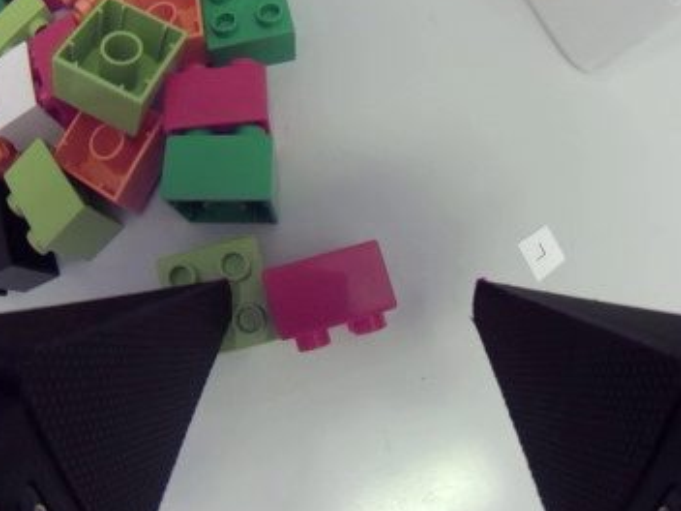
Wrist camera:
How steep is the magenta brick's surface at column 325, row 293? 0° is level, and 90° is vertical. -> 7 deg
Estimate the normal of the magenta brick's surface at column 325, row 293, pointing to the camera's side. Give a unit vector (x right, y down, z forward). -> (0.02, -0.02, -1.00)
